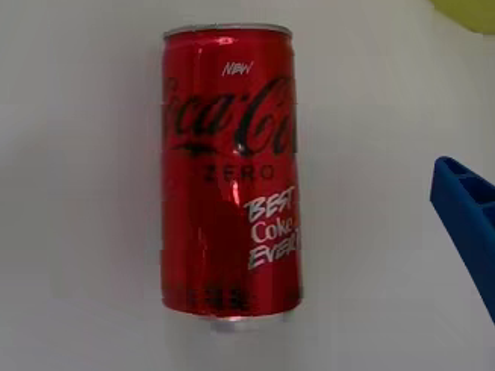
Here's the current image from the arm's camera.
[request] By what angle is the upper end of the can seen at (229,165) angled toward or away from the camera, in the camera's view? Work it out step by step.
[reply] Ends: upper (229,24); lower (230,321)
Axis, lower to upper (right, down, forward): [0.00, -1.00, -0.09]
Result: 4° toward.
